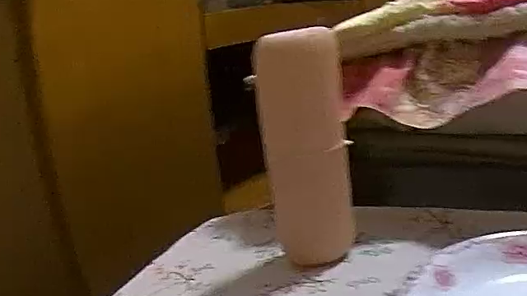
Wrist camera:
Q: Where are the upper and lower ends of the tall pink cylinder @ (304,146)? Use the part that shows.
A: (290,30) and (322,263)
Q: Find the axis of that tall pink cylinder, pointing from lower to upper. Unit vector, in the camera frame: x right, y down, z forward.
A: [-0.20, -0.95, -0.23]
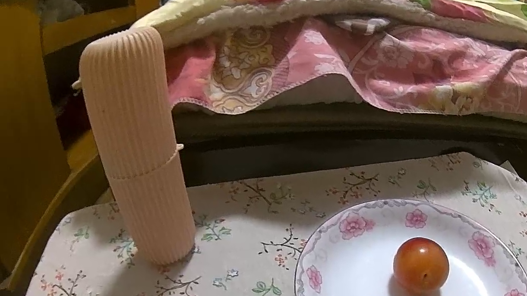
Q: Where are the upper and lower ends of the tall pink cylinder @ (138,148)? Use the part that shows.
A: (120,32) and (172,262)
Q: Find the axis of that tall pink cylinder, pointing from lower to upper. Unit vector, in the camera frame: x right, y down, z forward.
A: [-0.03, -0.88, -0.47]
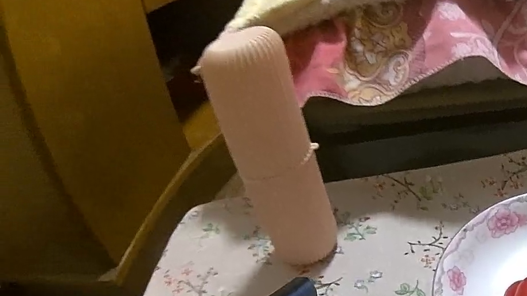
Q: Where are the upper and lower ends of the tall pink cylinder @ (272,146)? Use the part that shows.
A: (236,29) and (316,261)
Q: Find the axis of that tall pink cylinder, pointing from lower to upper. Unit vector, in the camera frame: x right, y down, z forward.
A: [-0.31, -0.83, -0.47]
